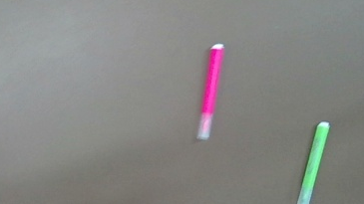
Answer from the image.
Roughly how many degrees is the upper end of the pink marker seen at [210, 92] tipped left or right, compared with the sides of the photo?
9 deg right

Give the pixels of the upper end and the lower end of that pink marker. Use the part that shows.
[218, 44] and [202, 140]

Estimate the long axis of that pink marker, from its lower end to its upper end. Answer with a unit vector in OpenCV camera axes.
[0.14, -0.99, -0.02]

